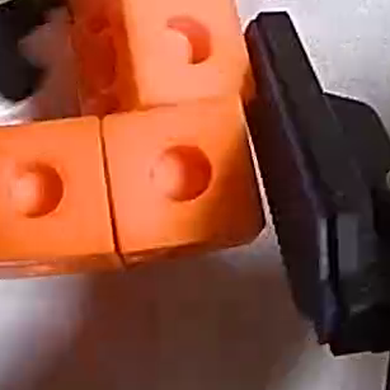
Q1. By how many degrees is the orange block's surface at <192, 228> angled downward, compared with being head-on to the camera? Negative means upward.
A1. 0

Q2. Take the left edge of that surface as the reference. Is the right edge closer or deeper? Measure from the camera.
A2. Deeper.

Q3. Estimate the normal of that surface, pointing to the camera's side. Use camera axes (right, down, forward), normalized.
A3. (0.25, -0.04, -0.97)

